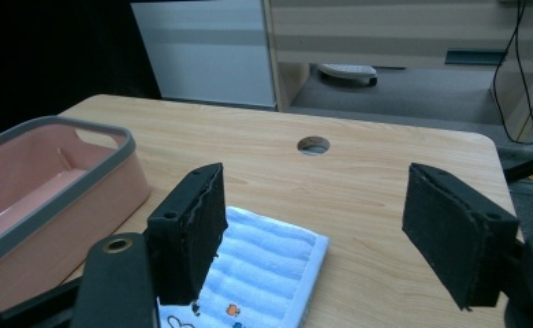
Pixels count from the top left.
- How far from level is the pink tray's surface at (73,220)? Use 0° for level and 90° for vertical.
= 84 degrees
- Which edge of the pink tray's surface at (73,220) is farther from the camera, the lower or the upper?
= the lower edge
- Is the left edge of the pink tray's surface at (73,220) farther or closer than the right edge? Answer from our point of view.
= closer
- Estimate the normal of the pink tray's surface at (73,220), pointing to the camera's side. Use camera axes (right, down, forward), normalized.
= (0.91, 0.25, -0.34)
